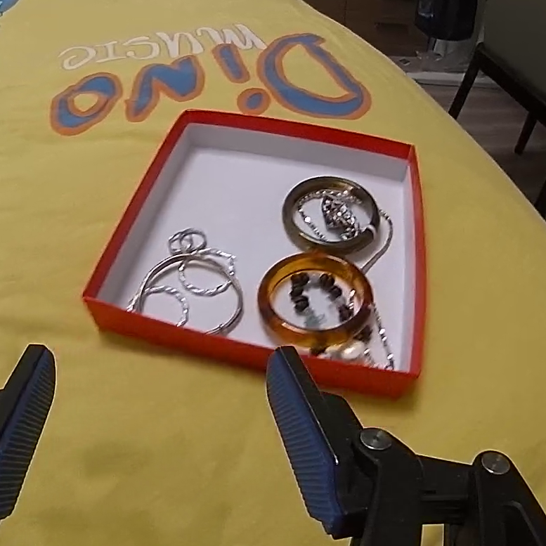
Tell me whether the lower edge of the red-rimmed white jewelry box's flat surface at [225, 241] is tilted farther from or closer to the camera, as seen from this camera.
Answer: Closer to the camera
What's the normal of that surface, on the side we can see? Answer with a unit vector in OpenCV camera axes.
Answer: x=0.07, y=-0.58, z=-0.81
